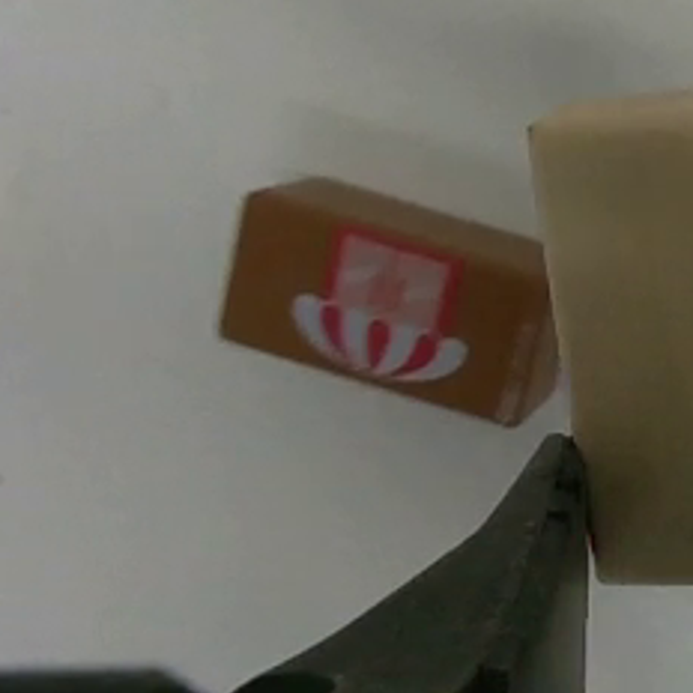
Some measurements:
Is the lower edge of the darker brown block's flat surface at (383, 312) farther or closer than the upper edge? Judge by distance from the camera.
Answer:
farther
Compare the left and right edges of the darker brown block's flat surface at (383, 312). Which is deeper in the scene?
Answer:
left
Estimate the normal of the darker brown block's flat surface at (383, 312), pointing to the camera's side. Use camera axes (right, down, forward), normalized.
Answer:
(-0.39, 0.21, -0.90)
